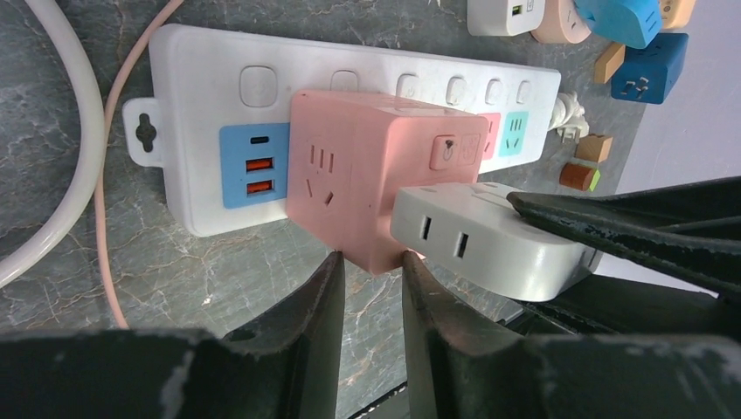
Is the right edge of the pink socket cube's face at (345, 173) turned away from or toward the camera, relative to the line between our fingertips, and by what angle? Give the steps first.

Normal (right, down, forward): [-0.75, 0.11, -0.65]
Line between the fingertips: [1.00, -0.01, -0.01]
Result: 48 degrees toward

